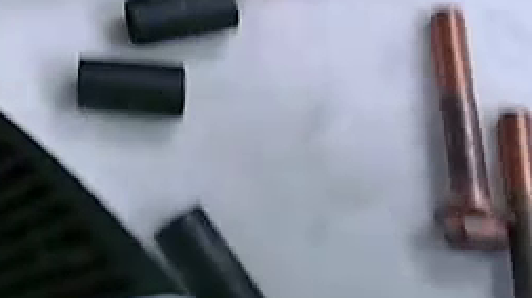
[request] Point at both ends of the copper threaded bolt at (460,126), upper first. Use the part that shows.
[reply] (444,9) and (475,248)
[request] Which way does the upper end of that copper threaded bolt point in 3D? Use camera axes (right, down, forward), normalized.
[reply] (0.02, -0.94, 0.34)
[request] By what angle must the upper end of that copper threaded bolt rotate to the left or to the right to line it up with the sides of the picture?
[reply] Turn it right by 7°.
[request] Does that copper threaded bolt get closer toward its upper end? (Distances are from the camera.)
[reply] No.
